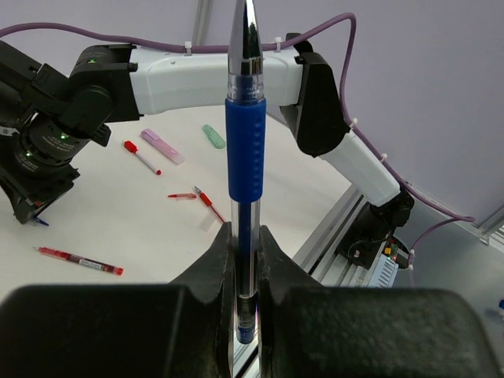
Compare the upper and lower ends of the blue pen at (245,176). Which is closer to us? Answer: upper
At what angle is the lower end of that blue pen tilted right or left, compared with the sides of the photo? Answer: 0°
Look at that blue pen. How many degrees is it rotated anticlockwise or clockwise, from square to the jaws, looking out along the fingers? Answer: 0°
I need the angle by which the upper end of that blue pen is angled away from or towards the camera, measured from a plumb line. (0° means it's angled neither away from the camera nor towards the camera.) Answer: away by 2°
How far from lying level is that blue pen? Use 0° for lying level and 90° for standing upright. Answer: 72°
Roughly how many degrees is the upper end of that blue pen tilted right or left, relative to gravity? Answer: left by 17°
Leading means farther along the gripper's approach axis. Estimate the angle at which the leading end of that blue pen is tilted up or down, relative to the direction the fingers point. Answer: up by 75°
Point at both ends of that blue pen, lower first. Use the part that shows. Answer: (245,343) and (245,0)
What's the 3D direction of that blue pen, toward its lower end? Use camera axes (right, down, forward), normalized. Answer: (-0.01, 0.82, 0.57)
